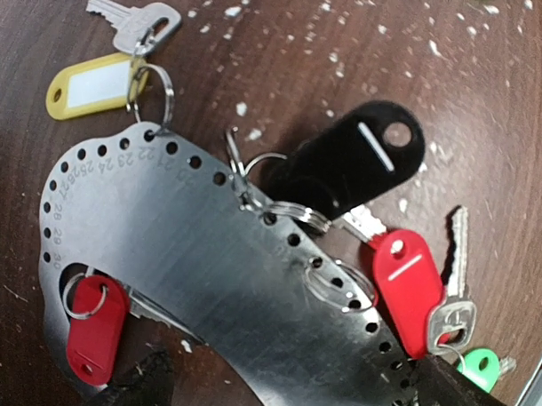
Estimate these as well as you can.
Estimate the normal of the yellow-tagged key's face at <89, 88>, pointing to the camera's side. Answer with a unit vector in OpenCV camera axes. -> (-0.06, 0.01, -1.00)
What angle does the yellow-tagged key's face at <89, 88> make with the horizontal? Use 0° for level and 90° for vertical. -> 1 degree
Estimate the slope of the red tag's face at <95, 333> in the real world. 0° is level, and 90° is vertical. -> 4 degrees
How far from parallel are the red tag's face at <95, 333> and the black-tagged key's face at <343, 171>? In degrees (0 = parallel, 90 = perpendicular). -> 38 degrees
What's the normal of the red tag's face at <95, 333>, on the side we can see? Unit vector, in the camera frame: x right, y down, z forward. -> (-0.01, -0.06, -1.00)
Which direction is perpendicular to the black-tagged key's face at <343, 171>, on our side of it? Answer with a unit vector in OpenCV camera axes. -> (-0.45, 0.37, -0.81)
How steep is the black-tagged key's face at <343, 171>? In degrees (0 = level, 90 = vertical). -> 34 degrees
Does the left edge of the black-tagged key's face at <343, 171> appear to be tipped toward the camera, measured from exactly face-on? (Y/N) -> N
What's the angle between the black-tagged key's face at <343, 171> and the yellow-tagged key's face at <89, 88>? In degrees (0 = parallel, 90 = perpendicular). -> 33 degrees
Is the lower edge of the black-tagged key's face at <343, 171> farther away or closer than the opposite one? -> farther away
